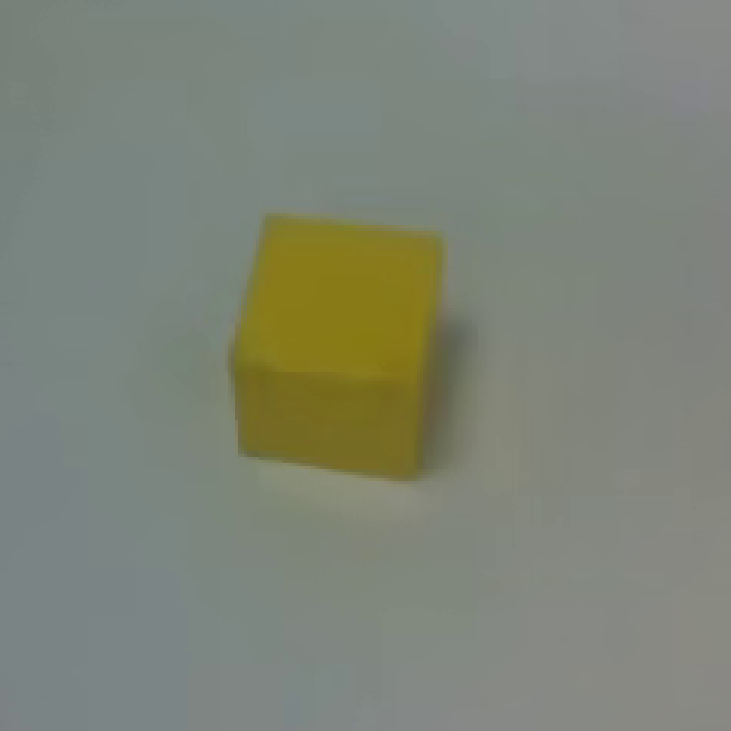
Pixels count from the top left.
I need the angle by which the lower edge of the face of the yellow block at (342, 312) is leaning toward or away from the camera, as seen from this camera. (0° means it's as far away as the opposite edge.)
34° toward the camera
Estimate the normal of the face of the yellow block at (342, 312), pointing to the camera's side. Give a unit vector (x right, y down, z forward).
[0.02, -0.53, -0.85]
